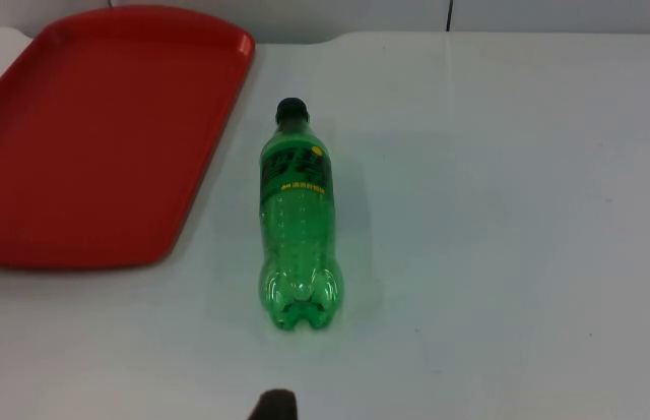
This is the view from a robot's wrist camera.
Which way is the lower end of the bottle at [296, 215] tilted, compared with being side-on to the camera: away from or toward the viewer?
toward
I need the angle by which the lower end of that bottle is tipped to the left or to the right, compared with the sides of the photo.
2° right
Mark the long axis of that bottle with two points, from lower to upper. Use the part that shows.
[299, 329] and [293, 98]
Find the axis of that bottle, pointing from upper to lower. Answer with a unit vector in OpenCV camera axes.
x=0.05, y=0.79, z=-0.62
